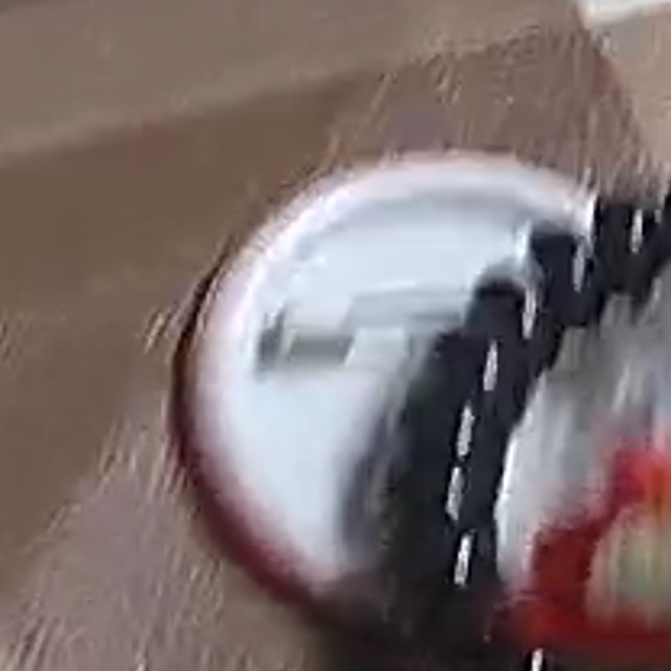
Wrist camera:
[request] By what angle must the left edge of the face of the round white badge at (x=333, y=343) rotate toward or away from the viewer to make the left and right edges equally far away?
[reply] Turn it away from the viewer by 5°.
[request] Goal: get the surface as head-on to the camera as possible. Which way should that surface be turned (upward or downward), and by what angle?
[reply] Turn it down by 25°.
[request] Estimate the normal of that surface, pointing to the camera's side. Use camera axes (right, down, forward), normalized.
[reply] [0.08, -0.42, -0.91]
